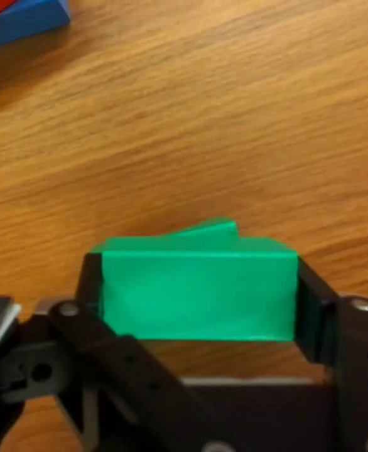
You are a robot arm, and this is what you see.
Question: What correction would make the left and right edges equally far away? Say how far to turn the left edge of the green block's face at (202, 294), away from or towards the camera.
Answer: Turn it away from the camera by 7 degrees

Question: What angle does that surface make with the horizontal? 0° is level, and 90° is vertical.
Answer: 3 degrees

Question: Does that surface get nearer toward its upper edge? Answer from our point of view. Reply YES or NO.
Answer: YES

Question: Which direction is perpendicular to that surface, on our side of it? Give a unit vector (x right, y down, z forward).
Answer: [0.08, 0.12, -0.99]

